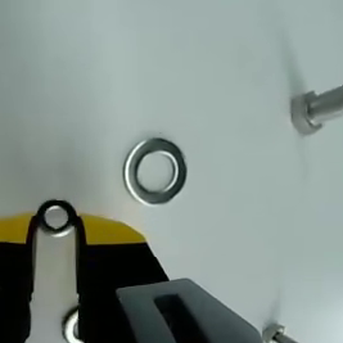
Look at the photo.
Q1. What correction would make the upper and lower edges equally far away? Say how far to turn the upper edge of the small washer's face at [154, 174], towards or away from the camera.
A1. turn it 2 degrees away from the camera

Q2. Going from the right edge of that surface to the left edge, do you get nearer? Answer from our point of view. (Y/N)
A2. Y

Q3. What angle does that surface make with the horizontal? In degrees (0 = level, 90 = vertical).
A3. 0 degrees

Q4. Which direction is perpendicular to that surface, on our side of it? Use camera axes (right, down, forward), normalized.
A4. [0.39, 0.01, -0.92]

